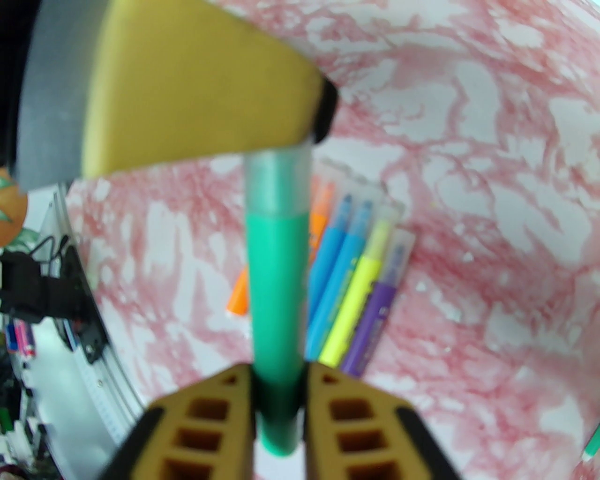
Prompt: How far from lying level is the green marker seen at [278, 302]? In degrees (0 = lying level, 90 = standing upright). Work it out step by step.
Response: Ends: lower [280, 455]; upper [277, 142]
Axis, upper to lower (right, down, forward): (-0.02, 0.94, 0.35)
Up: (-0.43, -0.18, -0.88)
Result: 28 deg

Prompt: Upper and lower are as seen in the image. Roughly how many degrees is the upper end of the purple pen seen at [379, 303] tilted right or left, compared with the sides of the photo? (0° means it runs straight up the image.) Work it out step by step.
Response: Ends: upper [405, 230]; lower [349, 374]
Result: 21 deg right

